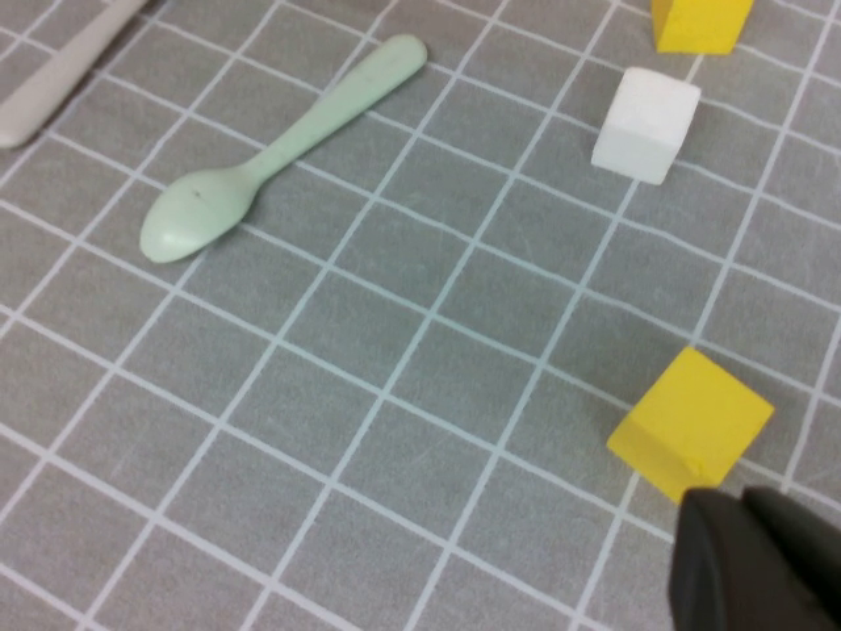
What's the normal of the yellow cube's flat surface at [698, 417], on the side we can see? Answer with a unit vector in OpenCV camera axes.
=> [0.00, -0.44, -0.90]
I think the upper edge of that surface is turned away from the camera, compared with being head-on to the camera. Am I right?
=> Yes
